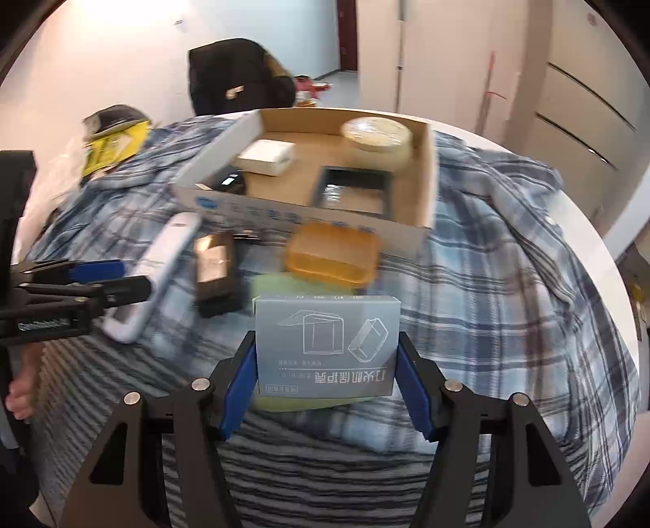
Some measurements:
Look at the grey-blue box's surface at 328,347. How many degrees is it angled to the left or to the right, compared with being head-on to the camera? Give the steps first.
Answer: Normal (right, down, forward): (0.04, -0.03, -1.00)
Result: 3° right
